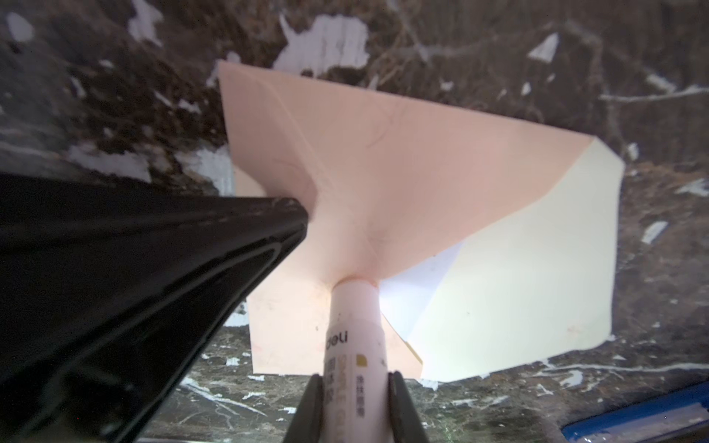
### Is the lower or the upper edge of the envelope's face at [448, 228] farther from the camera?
the lower edge

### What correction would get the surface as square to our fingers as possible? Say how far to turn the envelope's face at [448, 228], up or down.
turn it up by 9 degrees

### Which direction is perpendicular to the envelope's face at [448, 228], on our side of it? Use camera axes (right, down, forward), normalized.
x=0.03, y=0.58, z=-0.81

